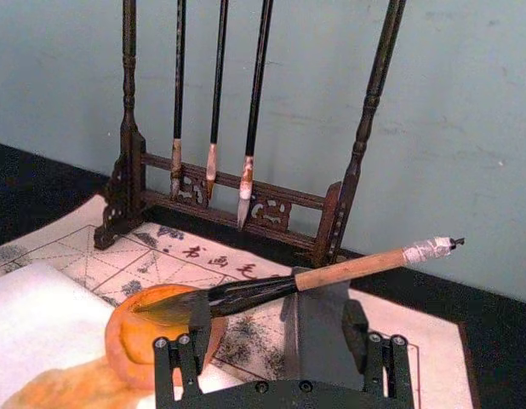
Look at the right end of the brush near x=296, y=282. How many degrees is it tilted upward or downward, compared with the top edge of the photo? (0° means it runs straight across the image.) Up by 13 degrees.
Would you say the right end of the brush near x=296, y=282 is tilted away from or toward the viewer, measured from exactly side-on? Toward.
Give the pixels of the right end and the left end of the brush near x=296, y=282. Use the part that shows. x=465, y=242 and x=134, y=320
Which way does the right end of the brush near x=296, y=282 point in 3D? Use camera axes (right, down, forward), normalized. (0.94, -0.28, -0.21)
